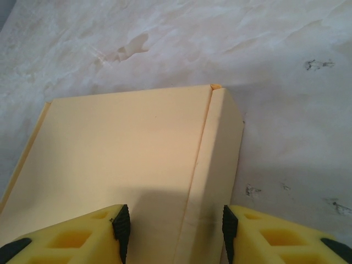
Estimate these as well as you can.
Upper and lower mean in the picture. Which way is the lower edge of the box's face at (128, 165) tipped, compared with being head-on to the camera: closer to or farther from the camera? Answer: Closer.
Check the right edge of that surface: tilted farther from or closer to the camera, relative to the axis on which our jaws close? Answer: Closer.
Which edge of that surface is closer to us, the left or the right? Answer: Right.
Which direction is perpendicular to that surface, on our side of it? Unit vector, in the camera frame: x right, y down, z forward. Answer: [-0.47, -0.36, -0.81]
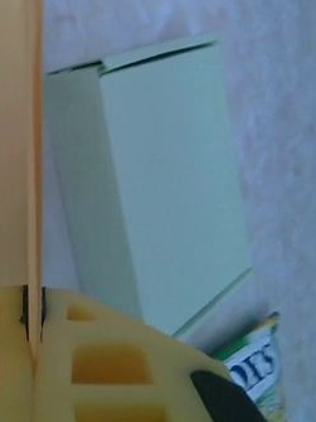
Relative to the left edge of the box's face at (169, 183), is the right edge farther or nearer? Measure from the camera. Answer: Farther.
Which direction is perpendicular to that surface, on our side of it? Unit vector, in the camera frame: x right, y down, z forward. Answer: [0.79, 0.10, -0.61]
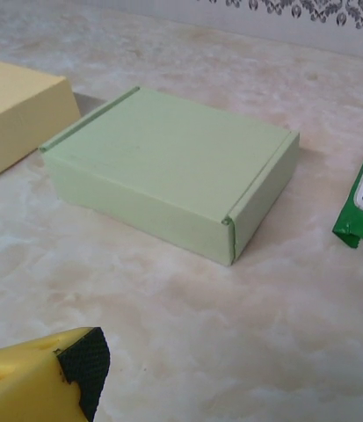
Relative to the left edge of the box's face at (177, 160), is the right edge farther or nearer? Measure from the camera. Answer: Nearer.
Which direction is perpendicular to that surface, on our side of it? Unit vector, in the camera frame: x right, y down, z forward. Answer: [-0.16, -0.67, -0.72]
